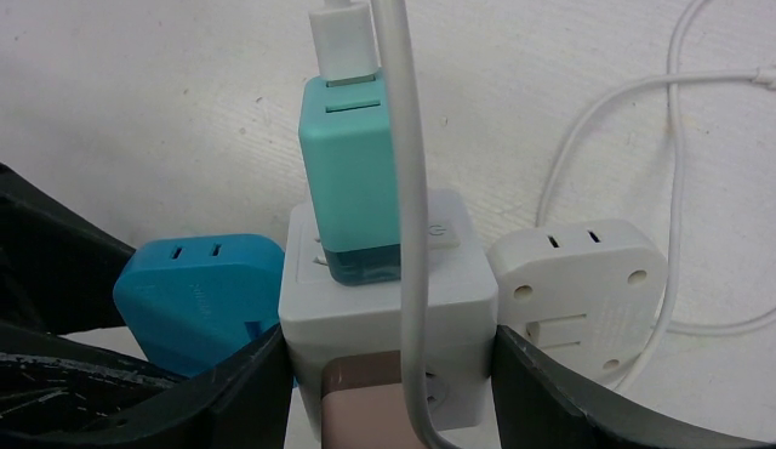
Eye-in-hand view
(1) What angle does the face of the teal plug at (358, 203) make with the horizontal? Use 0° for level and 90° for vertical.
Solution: 42°
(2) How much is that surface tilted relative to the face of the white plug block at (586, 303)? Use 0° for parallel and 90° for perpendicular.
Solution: 1°
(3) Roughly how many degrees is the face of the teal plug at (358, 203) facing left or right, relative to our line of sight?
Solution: 0°
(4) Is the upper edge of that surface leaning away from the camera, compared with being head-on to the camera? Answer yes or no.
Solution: no
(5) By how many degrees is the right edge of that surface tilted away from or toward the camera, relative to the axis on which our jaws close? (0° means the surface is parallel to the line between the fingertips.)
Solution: 4° away from the camera
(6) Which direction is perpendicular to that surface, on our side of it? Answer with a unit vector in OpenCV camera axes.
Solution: x=0.06, y=0.53, z=-0.85
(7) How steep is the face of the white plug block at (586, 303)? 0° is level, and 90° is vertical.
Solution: 42°
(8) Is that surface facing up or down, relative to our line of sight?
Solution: down
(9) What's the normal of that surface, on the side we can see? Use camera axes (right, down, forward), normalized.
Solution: x=0.07, y=0.52, z=-0.85
